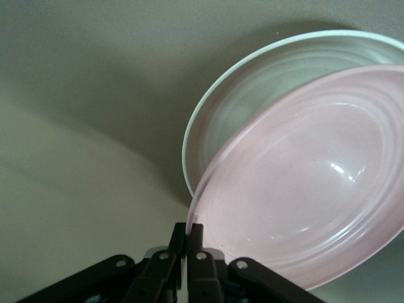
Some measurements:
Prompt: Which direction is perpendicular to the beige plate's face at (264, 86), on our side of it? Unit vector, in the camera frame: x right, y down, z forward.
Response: (-0.10, 0.37, -0.92)

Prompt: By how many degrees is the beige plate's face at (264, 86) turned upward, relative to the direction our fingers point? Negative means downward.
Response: -18

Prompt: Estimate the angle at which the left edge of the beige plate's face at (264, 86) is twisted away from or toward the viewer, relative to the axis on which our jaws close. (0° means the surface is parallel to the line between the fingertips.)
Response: 5 degrees away from the viewer

